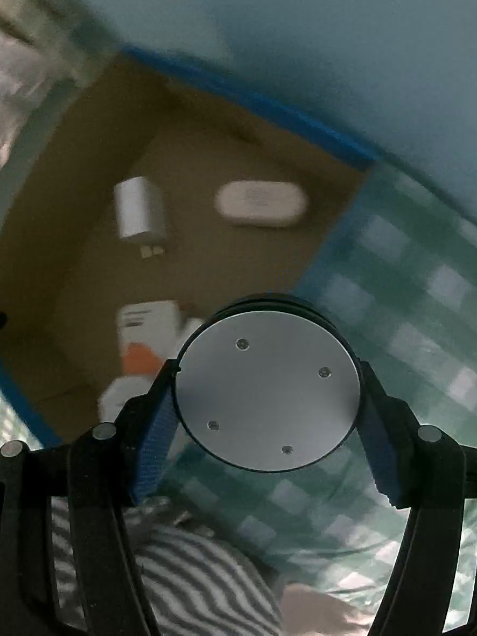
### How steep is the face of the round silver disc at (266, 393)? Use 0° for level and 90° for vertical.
8 degrees

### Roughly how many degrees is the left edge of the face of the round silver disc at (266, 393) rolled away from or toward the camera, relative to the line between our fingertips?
5 degrees away

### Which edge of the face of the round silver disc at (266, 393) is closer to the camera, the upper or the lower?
Upper

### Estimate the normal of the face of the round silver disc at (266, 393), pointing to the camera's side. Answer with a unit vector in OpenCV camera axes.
(-0.17, 0.15, -0.97)

